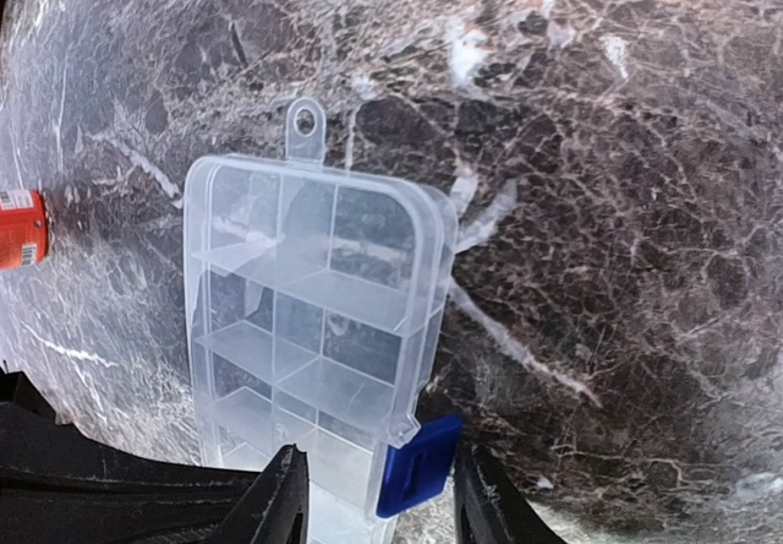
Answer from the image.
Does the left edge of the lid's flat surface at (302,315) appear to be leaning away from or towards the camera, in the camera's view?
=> Away from the camera.
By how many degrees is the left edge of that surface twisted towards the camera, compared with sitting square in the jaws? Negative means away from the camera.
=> -28
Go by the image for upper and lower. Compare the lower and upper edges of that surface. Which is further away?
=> The lower edge.
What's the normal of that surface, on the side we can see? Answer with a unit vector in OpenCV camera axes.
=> (-0.46, 0.21, -0.86)
